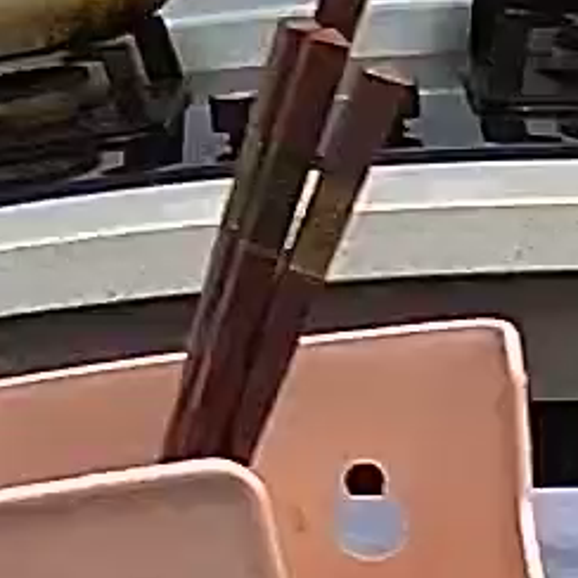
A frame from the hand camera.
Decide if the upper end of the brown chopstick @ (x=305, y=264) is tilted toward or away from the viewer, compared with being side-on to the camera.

Toward.

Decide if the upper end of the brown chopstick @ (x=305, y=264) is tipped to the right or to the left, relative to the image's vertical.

Right.

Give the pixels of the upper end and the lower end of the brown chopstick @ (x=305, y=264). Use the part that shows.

(x=381, y=70) and (x=232, y=460)

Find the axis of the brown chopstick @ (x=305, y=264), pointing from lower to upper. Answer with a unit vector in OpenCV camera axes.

[0.31, -0.86, -0.41]

